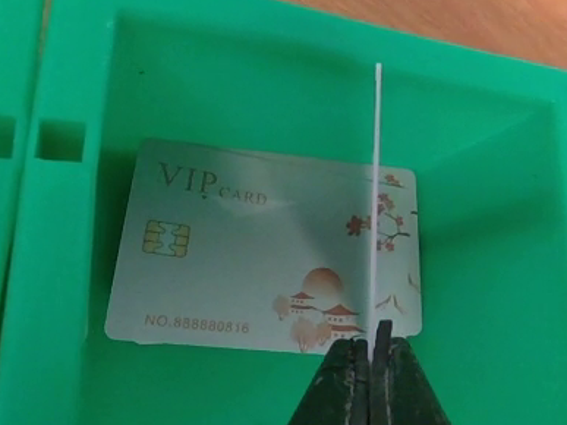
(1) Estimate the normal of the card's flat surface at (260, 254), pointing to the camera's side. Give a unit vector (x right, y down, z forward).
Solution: (0.31, -0.17, -0.93)
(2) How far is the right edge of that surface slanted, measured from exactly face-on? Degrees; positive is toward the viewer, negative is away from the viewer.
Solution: -16
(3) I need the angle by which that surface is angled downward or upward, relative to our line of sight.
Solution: 6° up
